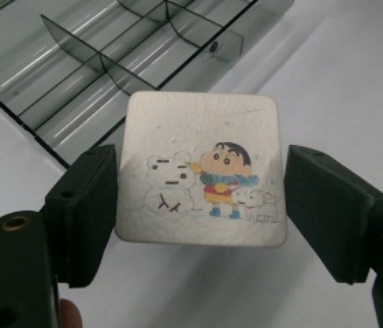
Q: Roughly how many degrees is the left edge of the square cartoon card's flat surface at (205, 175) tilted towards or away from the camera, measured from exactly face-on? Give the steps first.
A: Normal (right, down, forward): [0.02, -0.36, -0.93]
Result: 4° towards the camera.
